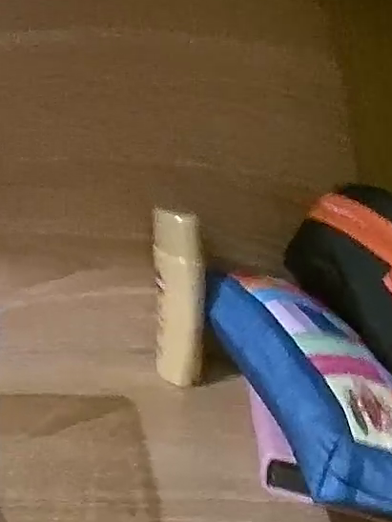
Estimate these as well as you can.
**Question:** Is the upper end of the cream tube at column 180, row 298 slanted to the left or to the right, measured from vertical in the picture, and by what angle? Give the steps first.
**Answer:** Ends: upper column 176, row 209; lower column 178, row 387
Result: to the left by 1°

